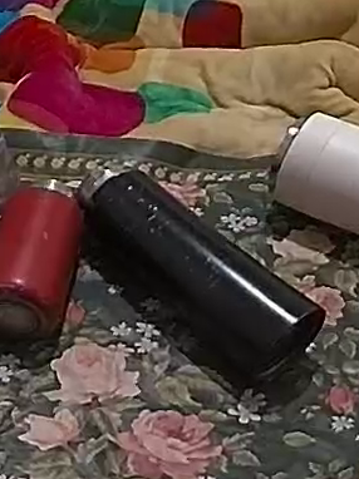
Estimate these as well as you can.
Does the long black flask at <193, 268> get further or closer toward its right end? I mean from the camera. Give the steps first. Ends: right <295, 357>; left <95, 174>
Axis, left to right (right, down, forward): x=0.63, y=0.63, z=-0.46
Result: closer
